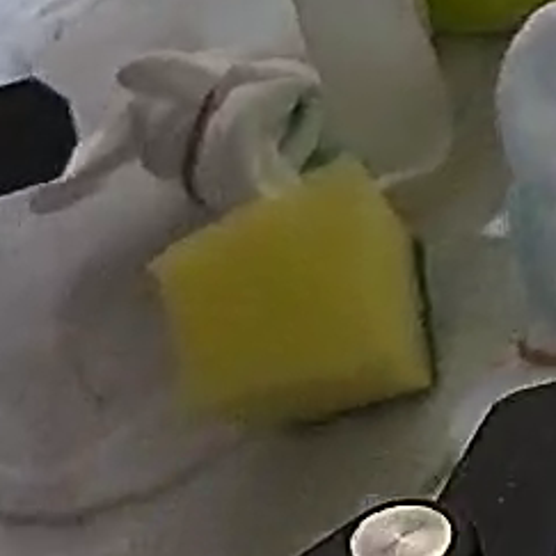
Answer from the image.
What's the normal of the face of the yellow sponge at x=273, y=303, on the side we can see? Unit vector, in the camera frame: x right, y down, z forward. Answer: x=-0.59, y=-0.25, z=-0.77
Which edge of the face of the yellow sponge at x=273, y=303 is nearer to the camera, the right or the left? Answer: Right
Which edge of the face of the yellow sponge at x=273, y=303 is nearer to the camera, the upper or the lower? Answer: Lower
